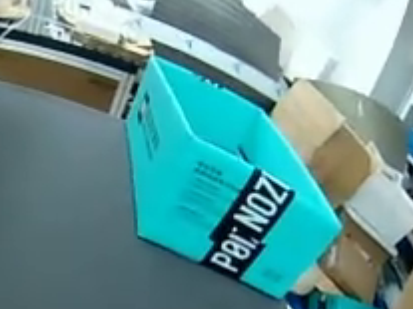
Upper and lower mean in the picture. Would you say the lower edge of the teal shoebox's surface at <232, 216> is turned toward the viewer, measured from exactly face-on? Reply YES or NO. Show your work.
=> Normal (right, down, forward): x=0.16, y=0.46, z=-0.88
Result: NO
